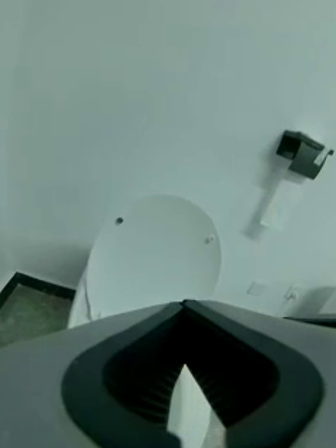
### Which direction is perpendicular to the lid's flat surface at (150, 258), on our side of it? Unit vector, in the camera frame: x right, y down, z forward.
x=0.14, y=0.30, z=-0.94

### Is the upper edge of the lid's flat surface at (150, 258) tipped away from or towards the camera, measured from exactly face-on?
towards

